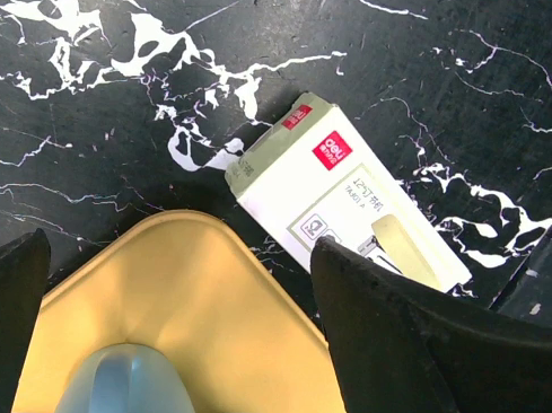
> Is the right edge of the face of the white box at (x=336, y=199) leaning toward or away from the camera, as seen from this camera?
away from the camera
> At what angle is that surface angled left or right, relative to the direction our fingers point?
5 deg right
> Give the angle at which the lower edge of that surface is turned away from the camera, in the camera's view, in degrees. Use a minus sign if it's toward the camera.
22
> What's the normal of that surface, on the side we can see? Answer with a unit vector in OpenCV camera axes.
(0.26, 0.37, -0.89)
